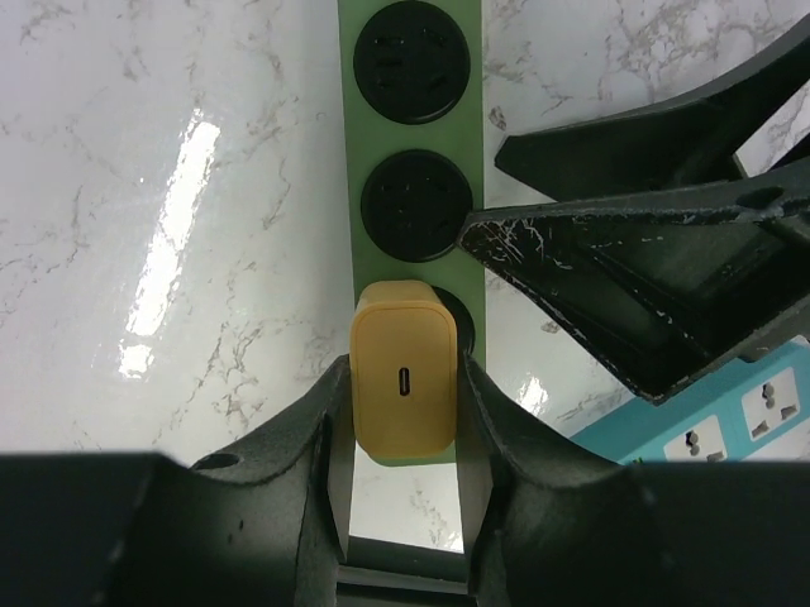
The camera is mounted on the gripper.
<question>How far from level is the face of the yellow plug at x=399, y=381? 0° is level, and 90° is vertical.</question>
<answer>14°</answer>
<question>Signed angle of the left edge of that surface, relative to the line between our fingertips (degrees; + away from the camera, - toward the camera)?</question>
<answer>-1</answer>
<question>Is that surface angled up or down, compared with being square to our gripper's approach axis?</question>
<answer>Up</answer>
